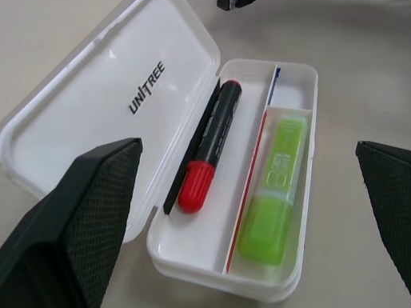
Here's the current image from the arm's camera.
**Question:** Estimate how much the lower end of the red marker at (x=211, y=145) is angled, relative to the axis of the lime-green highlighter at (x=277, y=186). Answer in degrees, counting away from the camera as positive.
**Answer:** -1

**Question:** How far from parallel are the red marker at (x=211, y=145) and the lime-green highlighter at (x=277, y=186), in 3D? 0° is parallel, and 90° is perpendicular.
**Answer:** 4°

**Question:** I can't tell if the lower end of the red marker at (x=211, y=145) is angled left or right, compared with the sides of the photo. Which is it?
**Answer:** left

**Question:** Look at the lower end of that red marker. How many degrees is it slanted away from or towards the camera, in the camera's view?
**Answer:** towards by 39°

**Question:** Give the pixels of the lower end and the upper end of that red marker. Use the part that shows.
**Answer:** (x=187, y=212) and (x=234, y=80)

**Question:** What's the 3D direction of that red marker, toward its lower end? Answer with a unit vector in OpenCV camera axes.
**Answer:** x=-0.28, y=0.77, z=-0.57

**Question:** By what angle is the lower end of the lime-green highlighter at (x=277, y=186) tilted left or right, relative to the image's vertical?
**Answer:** left by 14°

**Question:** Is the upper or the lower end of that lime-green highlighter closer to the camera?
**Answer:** lower

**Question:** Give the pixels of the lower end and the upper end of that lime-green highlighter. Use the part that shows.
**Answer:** (x=258, y=261) and (x=295, y=115)

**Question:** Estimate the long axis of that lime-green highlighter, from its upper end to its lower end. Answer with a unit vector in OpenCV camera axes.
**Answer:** x=-0.35, y=0.75, z=-0.56

